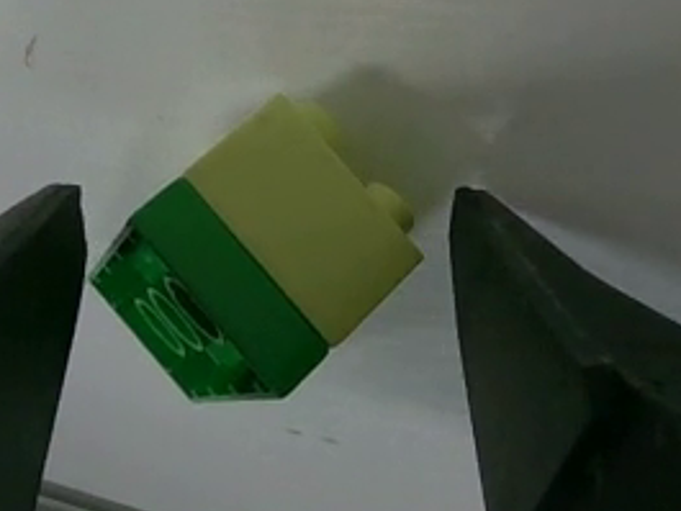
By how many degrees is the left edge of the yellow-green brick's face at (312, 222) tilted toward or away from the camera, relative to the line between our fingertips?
toward the camera by 7°

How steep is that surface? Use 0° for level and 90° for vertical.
51°

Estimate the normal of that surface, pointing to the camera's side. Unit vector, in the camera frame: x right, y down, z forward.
[0.16, -0.11, -0.98]

